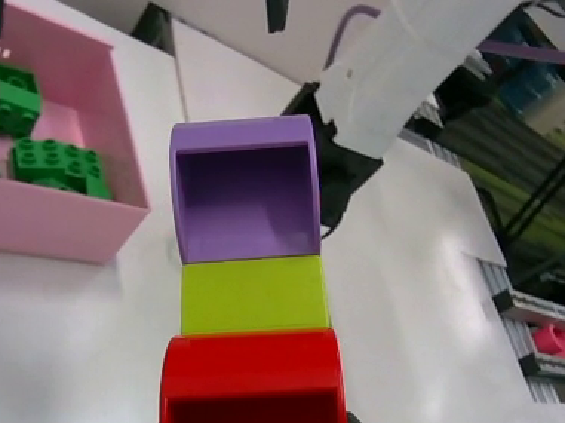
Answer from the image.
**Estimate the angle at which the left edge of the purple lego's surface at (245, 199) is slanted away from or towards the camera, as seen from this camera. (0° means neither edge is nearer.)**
away from the camera by 5°

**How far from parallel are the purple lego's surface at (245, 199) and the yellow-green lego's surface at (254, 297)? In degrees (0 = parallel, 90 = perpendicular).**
20°

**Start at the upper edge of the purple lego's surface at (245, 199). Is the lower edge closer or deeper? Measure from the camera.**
closer

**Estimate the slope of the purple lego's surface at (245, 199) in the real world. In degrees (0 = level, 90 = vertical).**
49°

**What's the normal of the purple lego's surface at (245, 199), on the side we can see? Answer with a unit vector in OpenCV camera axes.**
x=-0.02, y=-0.24, z=-0.97

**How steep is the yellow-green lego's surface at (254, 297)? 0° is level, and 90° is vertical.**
39°

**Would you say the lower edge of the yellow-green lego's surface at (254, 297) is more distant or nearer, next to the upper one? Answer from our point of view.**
nearer

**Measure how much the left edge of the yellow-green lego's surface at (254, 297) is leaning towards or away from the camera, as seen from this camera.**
away from the camera by 3°

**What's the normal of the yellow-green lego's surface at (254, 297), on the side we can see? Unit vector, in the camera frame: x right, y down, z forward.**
x=0.00, y=-0.55, z=-0.84

